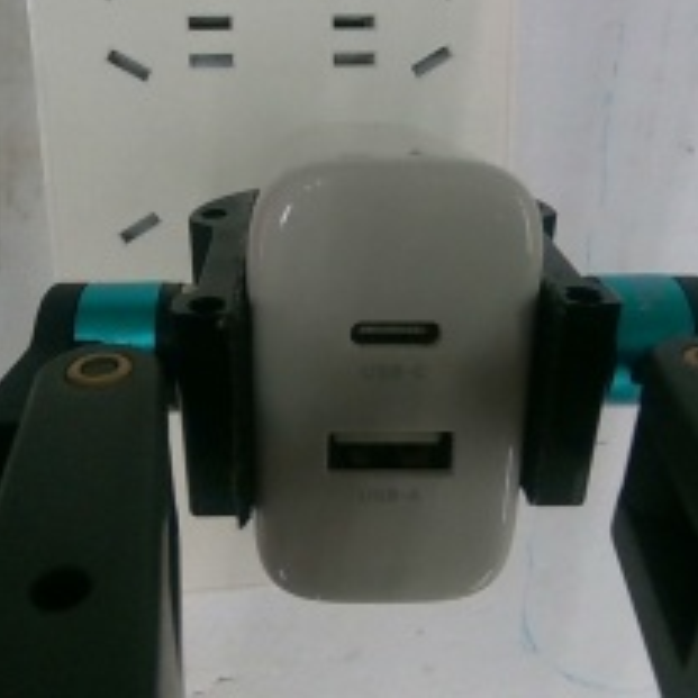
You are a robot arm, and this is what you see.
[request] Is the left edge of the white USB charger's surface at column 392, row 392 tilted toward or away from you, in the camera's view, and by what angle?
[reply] Toward me by 6 degrees.
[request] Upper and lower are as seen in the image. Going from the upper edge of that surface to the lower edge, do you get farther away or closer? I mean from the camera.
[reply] Farther away.
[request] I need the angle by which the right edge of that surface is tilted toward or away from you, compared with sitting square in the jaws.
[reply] Toward me by 1 degree.
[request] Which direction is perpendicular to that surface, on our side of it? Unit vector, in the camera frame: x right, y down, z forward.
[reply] x=0.05, y=0.32, z=-0.95
